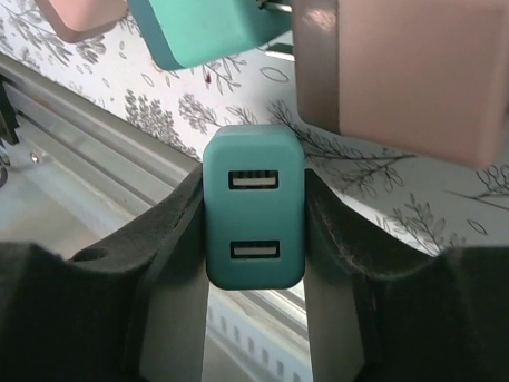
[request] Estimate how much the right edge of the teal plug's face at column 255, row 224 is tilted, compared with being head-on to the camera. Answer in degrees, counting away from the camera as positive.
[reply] -2
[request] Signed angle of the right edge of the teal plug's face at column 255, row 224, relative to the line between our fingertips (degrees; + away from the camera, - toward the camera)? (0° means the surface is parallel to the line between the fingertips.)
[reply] -1
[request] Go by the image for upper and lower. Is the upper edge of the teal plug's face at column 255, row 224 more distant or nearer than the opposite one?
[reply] Nearer.
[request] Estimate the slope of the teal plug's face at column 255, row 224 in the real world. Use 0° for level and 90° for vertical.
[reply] 49 degrees.
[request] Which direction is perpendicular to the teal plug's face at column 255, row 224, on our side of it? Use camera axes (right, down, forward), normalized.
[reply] x=-0.03, y=0.20, z=-0.98
